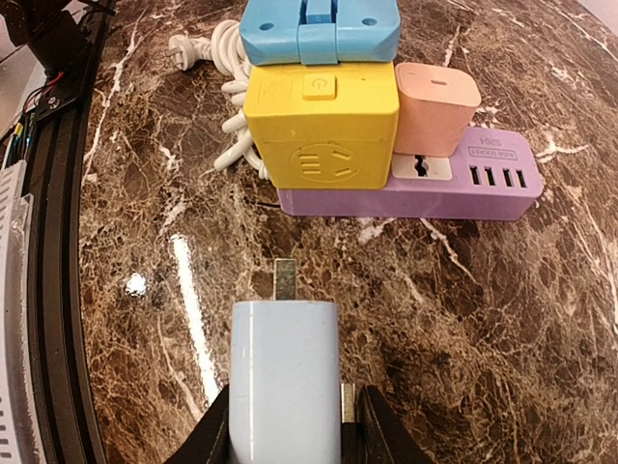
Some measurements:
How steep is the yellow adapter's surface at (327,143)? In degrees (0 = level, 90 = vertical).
89°
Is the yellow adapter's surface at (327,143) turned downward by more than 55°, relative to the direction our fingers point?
no
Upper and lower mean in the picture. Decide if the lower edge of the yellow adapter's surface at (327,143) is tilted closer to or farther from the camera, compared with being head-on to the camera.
farther
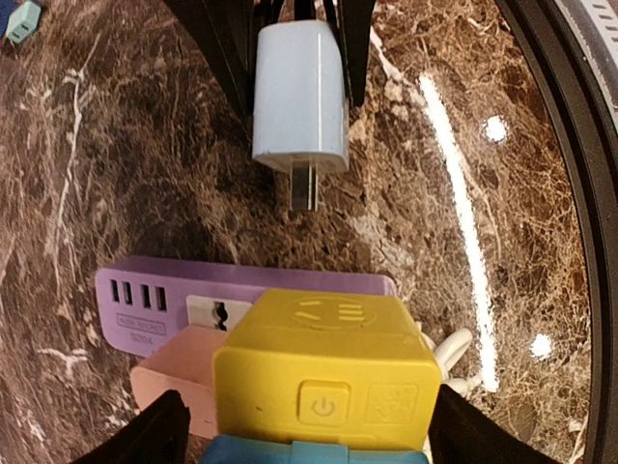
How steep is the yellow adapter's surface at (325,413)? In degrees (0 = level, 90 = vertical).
7°
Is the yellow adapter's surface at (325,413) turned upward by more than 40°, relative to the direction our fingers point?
no
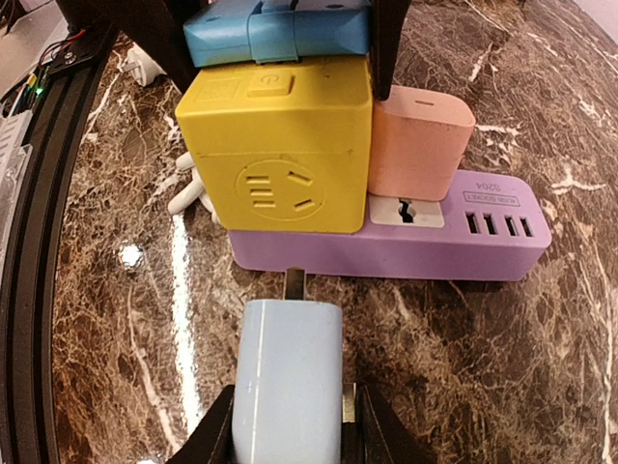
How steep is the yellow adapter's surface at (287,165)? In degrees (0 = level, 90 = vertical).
77°
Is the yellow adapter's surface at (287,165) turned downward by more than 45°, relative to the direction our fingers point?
no
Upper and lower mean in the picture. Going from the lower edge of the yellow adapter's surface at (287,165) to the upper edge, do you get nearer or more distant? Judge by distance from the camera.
nearer
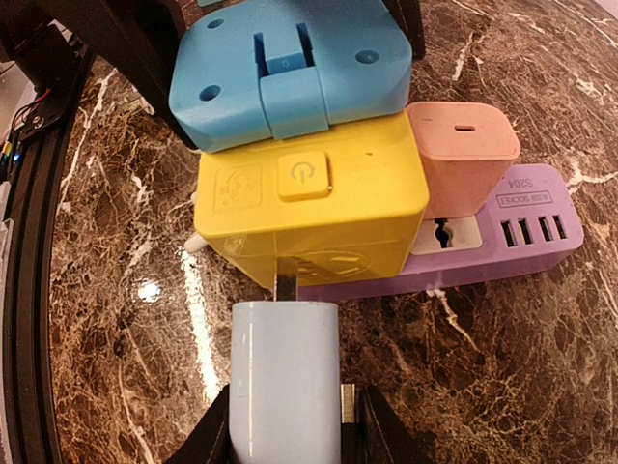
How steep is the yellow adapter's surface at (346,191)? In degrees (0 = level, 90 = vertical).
7°
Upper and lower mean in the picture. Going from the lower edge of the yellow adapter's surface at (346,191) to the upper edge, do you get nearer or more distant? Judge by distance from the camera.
more distant
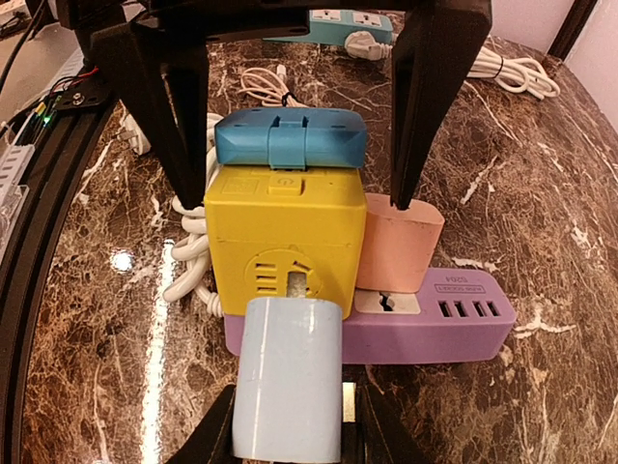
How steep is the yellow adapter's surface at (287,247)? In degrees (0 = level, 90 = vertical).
59°
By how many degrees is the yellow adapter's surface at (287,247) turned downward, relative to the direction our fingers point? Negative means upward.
5
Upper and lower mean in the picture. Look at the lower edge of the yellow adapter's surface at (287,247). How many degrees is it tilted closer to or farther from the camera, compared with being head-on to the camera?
33° farther
